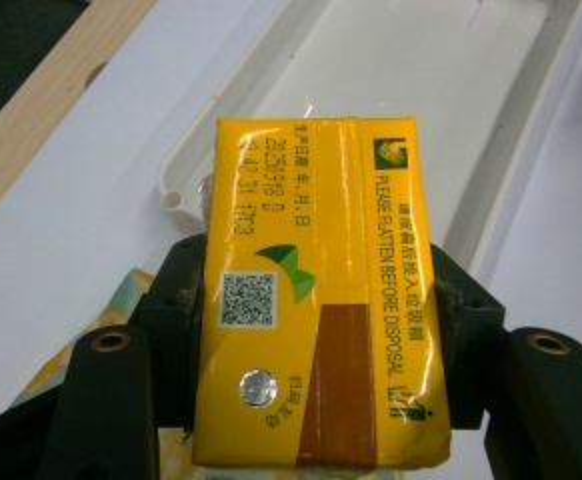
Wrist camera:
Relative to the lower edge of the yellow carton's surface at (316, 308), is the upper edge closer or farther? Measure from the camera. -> Farther
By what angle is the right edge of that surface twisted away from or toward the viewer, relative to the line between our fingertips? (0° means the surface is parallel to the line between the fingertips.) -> Toward the viewer by 2°
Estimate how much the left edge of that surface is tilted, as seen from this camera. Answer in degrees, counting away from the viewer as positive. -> -5
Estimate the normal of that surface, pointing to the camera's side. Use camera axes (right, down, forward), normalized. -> x=0.03, y=-0.36, z=-0.93
